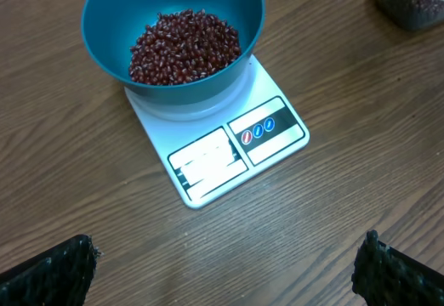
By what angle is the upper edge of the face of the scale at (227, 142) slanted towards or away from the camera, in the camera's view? Away by 17°.
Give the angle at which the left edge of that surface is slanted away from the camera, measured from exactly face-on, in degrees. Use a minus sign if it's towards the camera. -1
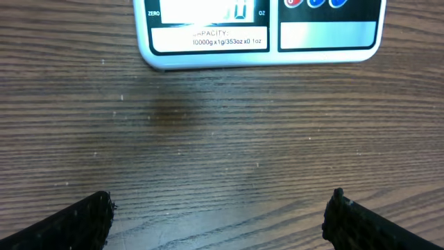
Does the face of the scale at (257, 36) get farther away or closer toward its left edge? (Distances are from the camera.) Closer.
